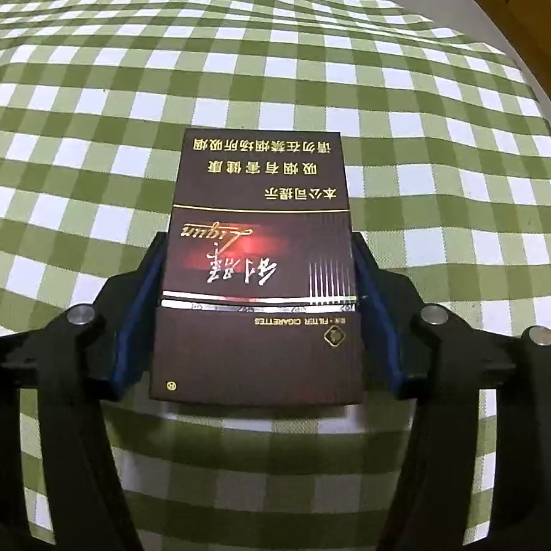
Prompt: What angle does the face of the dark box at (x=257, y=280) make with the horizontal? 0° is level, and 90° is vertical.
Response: 2 degrees

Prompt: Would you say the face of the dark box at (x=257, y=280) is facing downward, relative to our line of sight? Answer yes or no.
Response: No

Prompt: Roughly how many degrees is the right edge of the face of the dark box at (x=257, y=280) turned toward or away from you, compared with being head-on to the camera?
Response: 1 degree away from me

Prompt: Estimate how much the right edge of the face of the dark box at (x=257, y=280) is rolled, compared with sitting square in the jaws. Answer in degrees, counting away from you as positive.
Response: 1

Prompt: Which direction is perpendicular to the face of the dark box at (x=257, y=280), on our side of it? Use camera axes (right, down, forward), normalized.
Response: (0.06, -0.33, -0.94)

